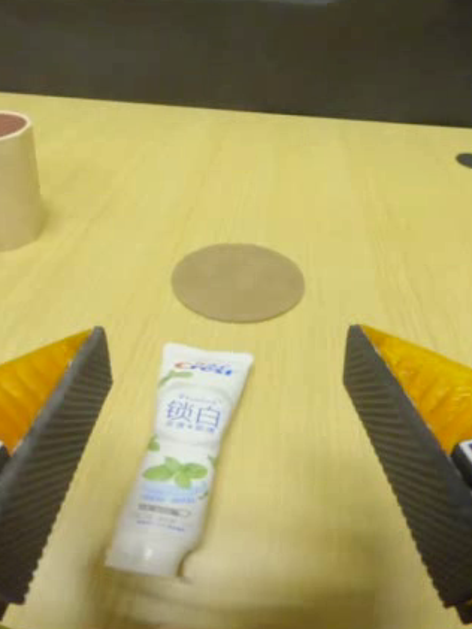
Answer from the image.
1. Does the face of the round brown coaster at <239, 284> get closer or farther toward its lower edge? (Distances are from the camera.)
Closer.
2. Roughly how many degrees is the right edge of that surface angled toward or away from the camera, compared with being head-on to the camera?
5° away from the camera.
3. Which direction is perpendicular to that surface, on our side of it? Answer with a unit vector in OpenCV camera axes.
x=0.06, y=-0.68, z=-0.73
